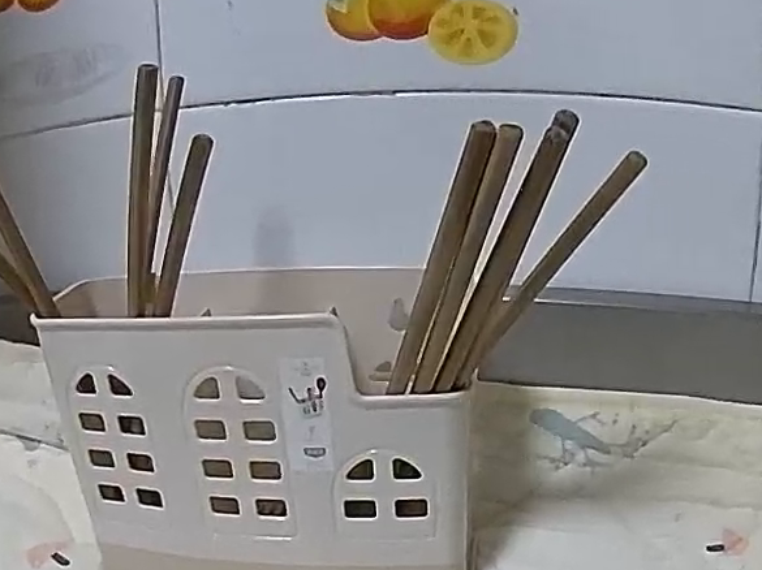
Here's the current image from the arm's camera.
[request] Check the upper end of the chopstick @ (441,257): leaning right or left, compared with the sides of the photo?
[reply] Right.
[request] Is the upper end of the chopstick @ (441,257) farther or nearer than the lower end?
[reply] Nearer.
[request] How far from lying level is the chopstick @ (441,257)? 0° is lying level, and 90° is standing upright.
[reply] 56 degrees.
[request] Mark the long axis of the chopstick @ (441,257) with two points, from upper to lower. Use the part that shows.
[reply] (487,121) and (395,395)
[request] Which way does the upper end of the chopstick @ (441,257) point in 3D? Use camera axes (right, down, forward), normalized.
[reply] (0.17, -0.66, -0.73)
